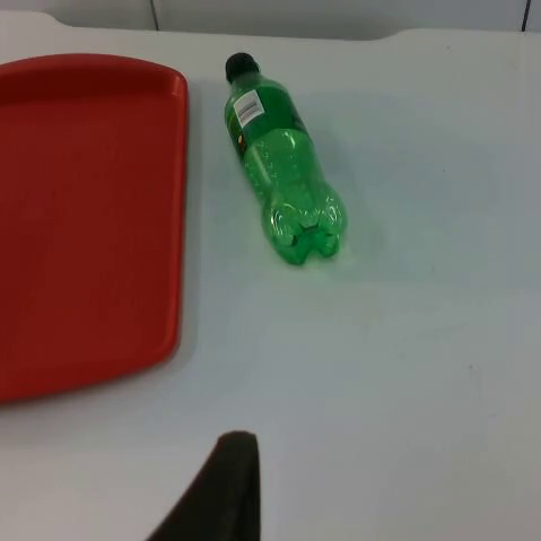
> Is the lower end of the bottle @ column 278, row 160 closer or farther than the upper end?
Closer
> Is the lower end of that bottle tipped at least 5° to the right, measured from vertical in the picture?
Yes
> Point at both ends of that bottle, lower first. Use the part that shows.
column 315, row 261 and column 239, row 52
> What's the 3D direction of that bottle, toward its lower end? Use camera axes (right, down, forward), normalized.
[0.25, 0.79, -0.56]
